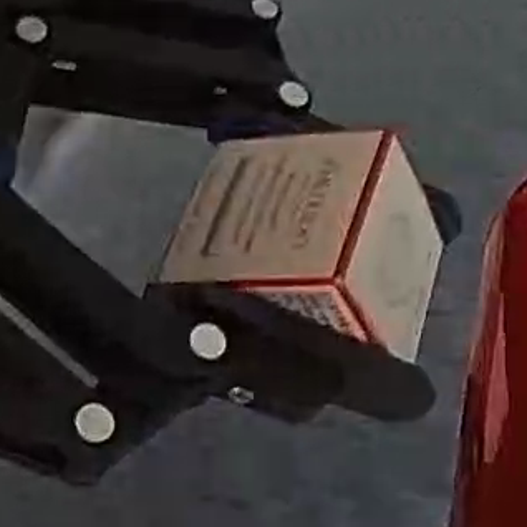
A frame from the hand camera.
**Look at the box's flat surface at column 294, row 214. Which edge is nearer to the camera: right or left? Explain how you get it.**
Normal (right, down, forward): x=-0.36, y=-0.66, z=-0.66
Result: right

